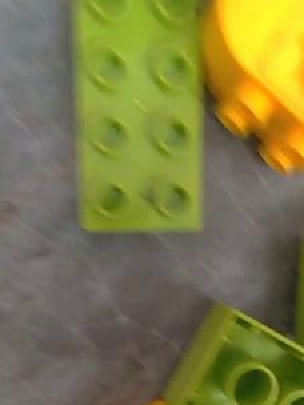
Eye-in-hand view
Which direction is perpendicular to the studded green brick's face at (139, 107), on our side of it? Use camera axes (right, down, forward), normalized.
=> (0.12, -0.05, -0.99)
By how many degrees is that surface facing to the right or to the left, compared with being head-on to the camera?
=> To the right by 6 degrees
